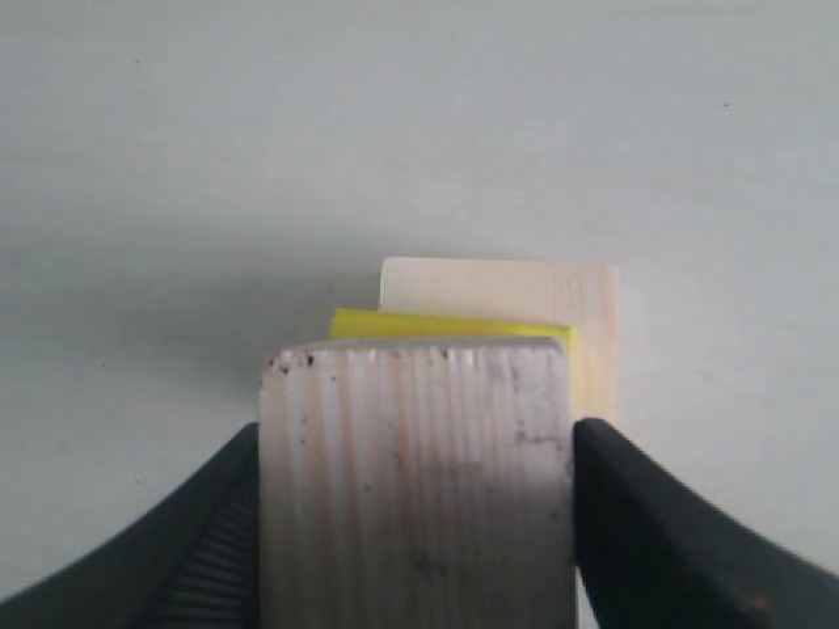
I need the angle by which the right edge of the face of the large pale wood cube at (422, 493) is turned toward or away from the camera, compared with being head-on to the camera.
toward by 6°
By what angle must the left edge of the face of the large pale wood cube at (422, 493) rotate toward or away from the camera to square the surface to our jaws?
turn it toward the camera by 7°
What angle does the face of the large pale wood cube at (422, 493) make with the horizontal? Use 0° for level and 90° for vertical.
10°
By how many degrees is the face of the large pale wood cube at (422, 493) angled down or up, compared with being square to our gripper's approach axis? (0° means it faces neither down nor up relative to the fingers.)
up by 23°
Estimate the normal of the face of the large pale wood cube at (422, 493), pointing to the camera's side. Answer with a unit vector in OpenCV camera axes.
x=-0.11, y=0.00, z=-0.99
